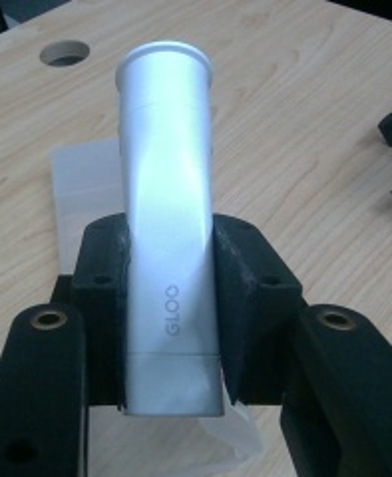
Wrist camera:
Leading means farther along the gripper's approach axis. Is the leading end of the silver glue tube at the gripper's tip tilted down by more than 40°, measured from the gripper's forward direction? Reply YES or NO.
NO
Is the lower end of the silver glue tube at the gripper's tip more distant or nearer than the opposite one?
nearer
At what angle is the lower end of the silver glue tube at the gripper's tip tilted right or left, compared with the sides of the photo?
1° right
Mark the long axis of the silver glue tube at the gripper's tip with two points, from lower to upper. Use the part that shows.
173,416 and 166,41
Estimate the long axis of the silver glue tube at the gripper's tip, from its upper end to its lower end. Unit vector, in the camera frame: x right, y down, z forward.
(0.04, 0.95, -0.31)
